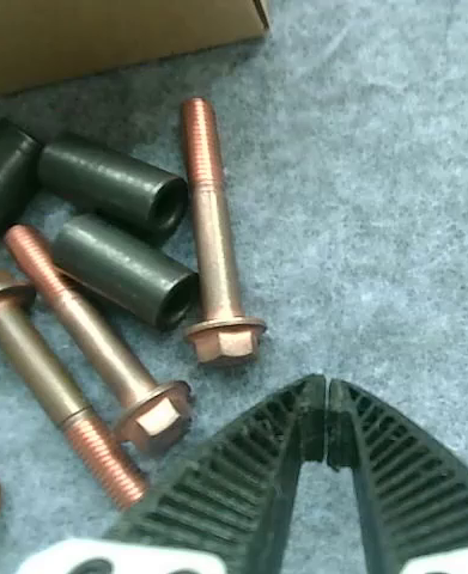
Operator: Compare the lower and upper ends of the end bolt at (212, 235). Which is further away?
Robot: upper
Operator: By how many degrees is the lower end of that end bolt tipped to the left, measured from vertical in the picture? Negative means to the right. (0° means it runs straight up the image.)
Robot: -7
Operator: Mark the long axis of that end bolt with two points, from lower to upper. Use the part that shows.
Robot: (228, 363) and (193, 98)
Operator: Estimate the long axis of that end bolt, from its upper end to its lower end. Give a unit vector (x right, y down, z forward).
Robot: x=0.13, y=0.94, z=-0.30
